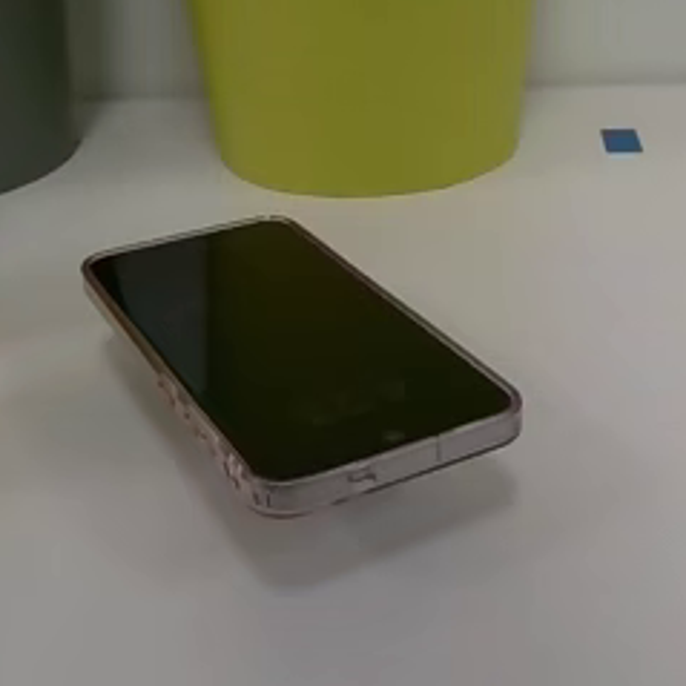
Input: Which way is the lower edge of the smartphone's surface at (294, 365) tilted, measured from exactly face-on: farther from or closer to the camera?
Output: Closer
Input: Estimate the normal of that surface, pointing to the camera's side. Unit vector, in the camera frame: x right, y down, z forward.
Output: x=-0.06, y=-0.88, z=-0.48
